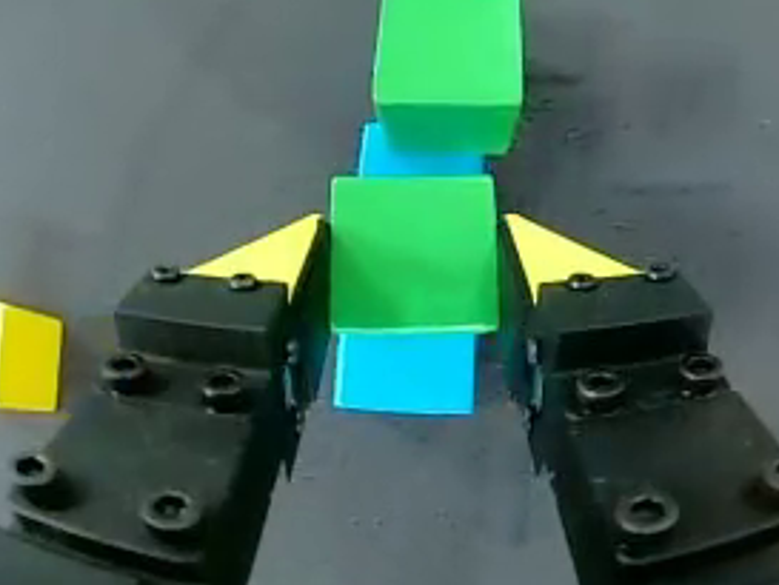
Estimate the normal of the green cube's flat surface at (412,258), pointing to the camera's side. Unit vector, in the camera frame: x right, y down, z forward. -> (-0.05, -0.10, -0.99)
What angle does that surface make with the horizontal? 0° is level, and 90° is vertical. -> 3 deg
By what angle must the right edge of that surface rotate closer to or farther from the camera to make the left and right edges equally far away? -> turn it 1 deg farther from the camera
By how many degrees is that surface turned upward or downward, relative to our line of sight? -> 9 deg up
